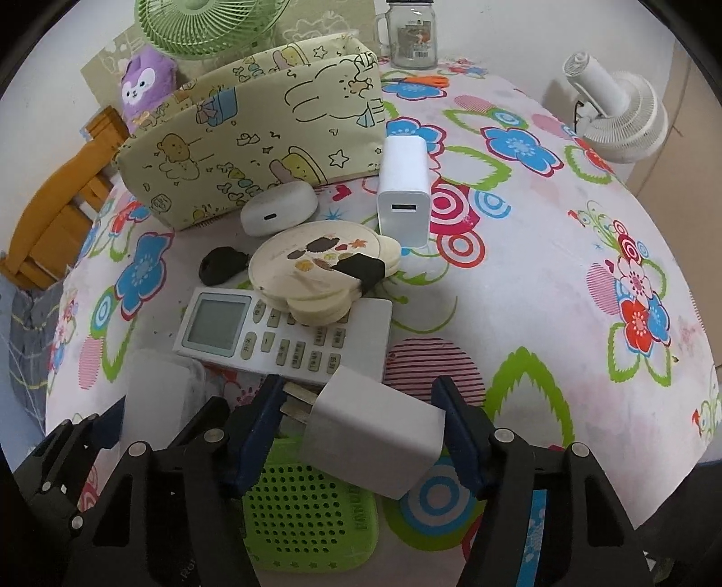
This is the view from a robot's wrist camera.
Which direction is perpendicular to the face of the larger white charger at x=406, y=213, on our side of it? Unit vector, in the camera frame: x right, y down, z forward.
(-0.10, 0.87, -0.48)

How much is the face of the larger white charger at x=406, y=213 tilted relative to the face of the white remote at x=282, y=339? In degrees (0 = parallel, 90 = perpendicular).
90°.

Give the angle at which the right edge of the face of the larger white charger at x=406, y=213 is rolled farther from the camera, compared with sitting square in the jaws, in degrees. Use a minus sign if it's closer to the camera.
-6

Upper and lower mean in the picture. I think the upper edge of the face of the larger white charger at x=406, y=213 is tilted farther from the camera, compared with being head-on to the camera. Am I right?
No.

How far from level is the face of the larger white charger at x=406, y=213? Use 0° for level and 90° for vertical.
89°.

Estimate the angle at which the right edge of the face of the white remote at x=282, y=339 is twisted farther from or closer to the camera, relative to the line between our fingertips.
Closer by 9°.

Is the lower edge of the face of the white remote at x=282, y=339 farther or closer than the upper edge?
Closer.

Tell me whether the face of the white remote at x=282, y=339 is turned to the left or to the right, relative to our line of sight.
Left.

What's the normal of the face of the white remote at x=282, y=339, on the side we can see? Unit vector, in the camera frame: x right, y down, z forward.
(-0.14, -0.49, -0.86)

